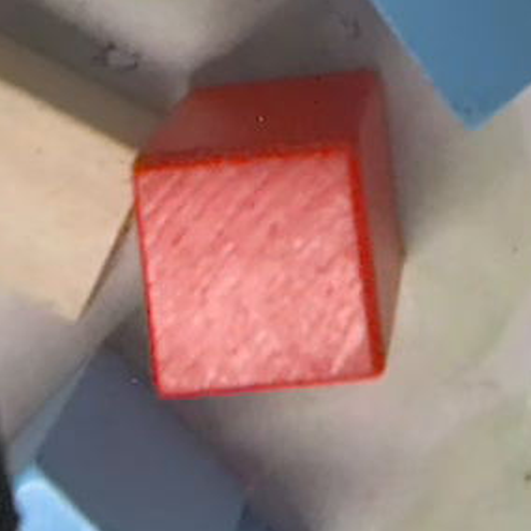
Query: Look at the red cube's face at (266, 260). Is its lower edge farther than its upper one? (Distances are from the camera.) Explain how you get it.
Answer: Normal (right, down, forward): (-0.16, 0.43, -0.89)
Result: Yes.
